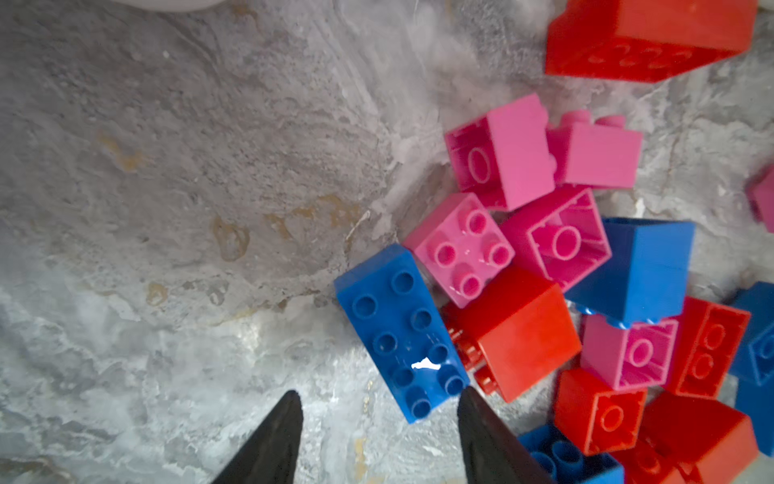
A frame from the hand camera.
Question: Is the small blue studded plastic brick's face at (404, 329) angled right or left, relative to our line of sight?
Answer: Right.

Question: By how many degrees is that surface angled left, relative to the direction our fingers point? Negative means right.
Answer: -13

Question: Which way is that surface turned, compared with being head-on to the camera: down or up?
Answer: Down.

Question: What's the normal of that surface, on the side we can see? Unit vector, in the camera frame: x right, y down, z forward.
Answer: [0.25, 0.14, -0.96]

